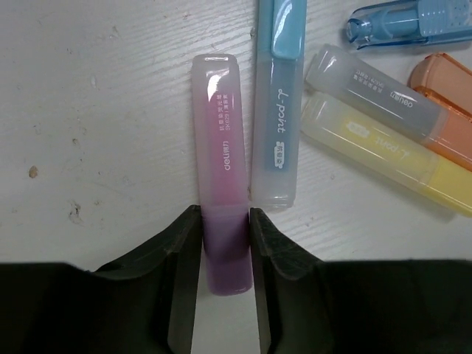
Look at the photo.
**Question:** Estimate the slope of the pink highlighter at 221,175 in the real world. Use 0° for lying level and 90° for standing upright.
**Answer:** 3 deg

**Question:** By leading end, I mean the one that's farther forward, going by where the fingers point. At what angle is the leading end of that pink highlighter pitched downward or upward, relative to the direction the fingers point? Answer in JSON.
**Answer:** {"direction": "up", "degrees": 41}

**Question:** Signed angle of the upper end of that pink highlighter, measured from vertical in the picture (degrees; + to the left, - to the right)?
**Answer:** 4

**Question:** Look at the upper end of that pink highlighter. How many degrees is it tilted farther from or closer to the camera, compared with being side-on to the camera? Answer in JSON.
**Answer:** {"direction": "closer", "degrees": 1}

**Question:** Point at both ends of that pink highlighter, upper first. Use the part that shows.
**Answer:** 214,54 and 228,295

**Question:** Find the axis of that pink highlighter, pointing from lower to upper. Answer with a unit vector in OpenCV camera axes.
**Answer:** x=-0.06, y=-1.00, z=-0.02

